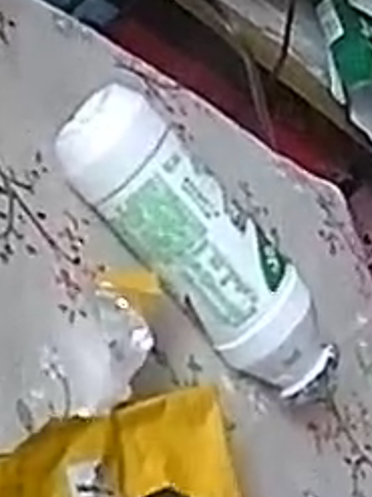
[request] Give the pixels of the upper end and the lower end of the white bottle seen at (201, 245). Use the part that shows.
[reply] (81, 106) and (313, 391)
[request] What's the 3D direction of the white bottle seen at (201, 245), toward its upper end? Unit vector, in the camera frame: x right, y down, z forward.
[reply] (-0.64, -0.72, -0.27)
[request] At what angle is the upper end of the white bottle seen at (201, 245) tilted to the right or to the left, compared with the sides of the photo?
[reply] 39° to the left
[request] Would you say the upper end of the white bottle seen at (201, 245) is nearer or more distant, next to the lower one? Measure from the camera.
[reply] Nearer
